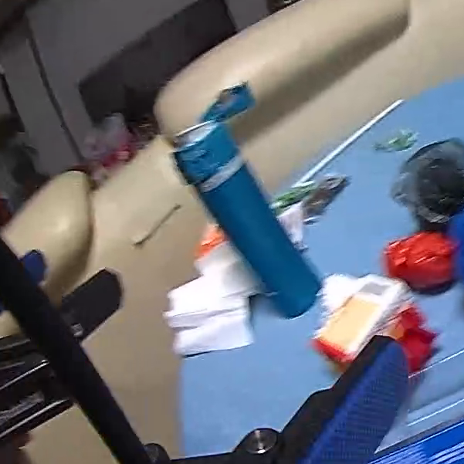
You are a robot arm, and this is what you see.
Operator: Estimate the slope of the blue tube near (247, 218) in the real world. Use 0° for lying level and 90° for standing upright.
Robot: 89°
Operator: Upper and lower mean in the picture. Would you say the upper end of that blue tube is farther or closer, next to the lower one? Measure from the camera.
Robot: closer
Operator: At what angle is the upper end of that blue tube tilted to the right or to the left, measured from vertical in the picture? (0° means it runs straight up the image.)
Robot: left by 32°
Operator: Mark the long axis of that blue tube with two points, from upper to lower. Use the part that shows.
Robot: (194, 122) and (309, 308)
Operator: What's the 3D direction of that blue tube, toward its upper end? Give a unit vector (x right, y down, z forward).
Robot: (-0.56, -0.75, -0.35)
